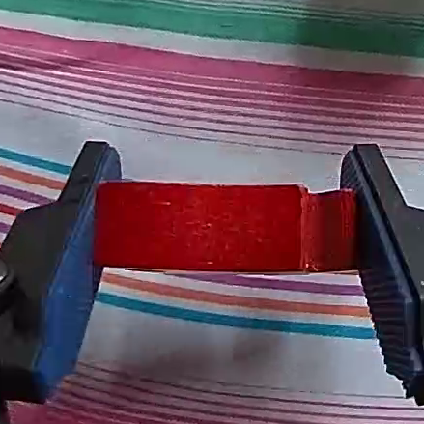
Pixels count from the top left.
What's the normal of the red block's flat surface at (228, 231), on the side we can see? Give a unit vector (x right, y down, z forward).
(-0.10, 0.01, -1.00)

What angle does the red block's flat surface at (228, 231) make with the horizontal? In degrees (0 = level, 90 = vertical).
12°

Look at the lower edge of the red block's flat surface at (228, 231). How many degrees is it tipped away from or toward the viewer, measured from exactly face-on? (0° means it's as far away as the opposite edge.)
away by 3°

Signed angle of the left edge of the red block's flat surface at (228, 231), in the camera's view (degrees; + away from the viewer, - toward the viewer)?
4

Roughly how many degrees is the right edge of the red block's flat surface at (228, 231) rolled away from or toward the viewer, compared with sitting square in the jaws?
toward by 4°

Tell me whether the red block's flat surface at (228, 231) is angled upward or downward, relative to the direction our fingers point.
up

